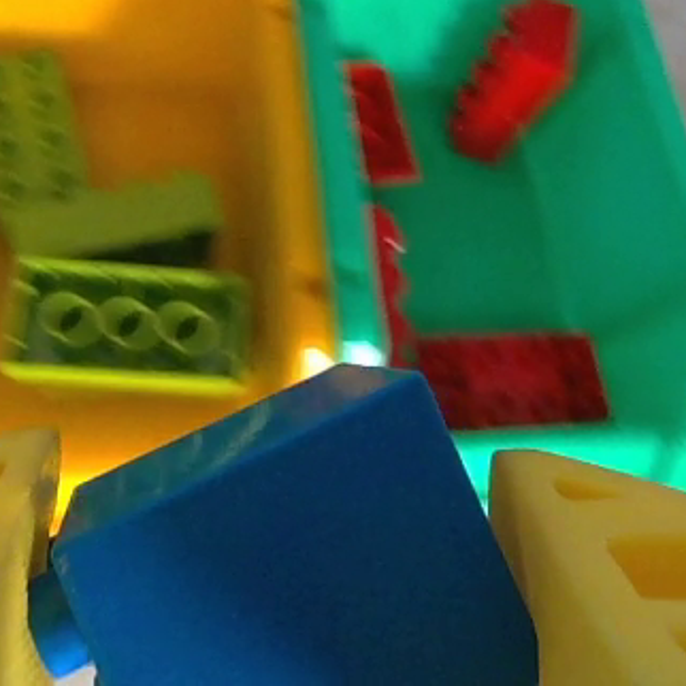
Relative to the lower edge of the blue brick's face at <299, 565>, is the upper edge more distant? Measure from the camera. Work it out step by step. Normal (right, down, forward): x=0.19, y=0.07, z=-0.98
Result: Nope.
